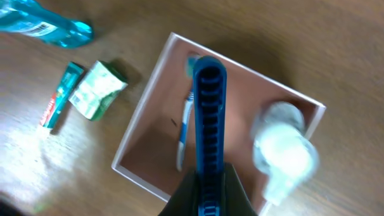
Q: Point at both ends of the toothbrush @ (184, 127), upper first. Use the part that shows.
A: (191, 86) and (177, 171)
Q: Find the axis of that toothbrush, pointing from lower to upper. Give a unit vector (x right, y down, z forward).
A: (0.16, -0.98, -0.11)
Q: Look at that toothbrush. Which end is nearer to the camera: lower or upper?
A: Upper.
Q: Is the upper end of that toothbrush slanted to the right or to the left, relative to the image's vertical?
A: Right.
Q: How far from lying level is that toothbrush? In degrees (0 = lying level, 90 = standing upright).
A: 0 degrees.
